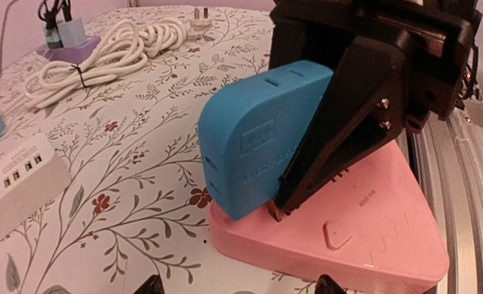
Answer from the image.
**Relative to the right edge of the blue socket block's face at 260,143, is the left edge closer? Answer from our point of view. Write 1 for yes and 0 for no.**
1

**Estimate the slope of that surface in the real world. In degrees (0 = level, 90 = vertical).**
86°

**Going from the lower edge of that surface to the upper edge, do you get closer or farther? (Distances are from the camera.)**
closer

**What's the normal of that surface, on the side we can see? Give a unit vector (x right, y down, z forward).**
[0.59, 0.51, -0.63]

